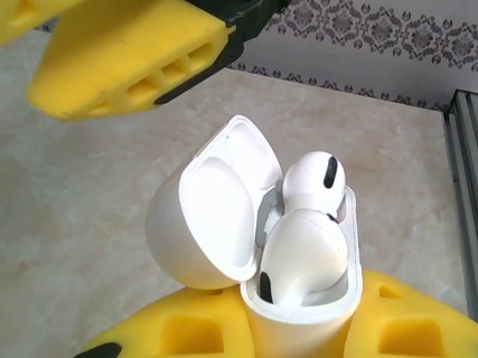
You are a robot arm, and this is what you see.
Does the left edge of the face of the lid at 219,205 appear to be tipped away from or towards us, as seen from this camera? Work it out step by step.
Normal (right, down, forward): [0.80, -0.49, -0.36]
Result: towards
